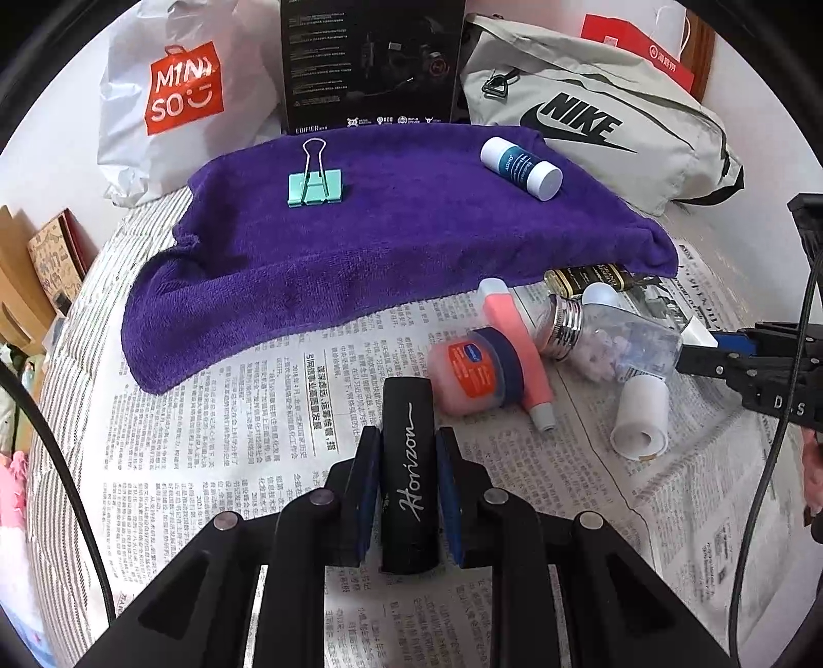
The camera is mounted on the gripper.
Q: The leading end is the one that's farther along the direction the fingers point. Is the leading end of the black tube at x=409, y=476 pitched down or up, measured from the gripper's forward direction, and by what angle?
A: Up by 40 deg
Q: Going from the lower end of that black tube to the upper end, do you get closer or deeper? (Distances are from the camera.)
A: Deeper
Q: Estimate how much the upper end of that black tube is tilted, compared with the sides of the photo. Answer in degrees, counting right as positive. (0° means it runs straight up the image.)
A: -1
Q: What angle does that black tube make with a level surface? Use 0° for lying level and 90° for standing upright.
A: 2 deg
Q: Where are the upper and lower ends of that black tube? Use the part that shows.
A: x=407, y=376 and x=411, y=575
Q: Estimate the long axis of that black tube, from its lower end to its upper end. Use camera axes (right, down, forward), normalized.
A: [-0.02, -0.78, 0.63]
